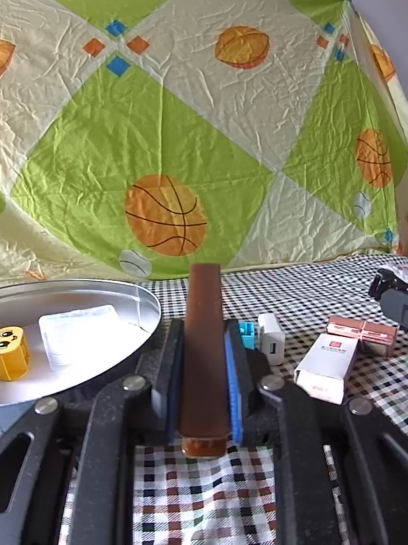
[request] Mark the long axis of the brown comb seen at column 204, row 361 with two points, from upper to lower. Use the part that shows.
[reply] column 205, row 263 and column 203, row 458
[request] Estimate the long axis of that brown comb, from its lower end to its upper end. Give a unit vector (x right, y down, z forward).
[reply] x=0.01, y=-0.65, z=0.76
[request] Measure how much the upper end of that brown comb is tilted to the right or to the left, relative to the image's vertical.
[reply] 0 degrees.
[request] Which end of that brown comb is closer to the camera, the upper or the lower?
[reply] Lower.
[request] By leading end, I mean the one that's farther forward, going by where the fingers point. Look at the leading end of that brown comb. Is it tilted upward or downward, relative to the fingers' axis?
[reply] Up.
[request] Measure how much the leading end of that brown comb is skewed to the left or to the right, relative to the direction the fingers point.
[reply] 1 degree right.
